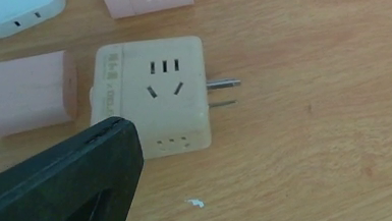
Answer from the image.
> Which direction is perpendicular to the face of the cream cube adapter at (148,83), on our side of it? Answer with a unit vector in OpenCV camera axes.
(-0.08, -0.32, -0.94)
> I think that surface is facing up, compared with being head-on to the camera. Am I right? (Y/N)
Y
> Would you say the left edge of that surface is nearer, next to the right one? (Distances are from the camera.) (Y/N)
N
